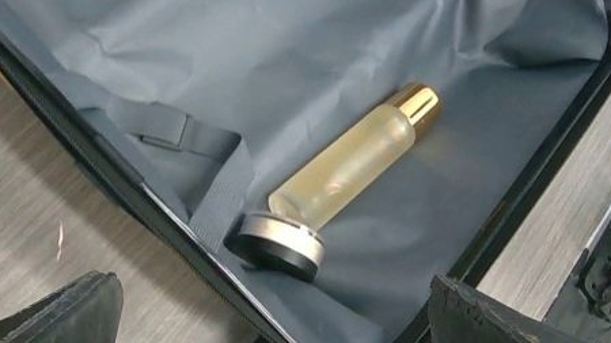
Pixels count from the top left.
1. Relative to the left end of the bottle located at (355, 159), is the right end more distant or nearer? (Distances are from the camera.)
more distant
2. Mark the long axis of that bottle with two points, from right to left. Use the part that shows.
(433, 91) and (281, 224)
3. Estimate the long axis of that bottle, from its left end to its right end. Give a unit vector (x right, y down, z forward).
[0.70, -0.59, 0.39]
